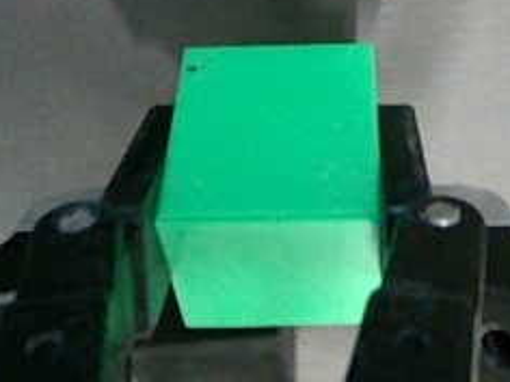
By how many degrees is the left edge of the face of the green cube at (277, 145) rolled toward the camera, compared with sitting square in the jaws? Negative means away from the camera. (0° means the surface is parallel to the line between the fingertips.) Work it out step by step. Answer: Normal (right, down, forward): x=-0.08, y=-0.49, z=-0.87
Line between the fingertips: x=1.00, y=0.00, z=-0.10
Result: 1
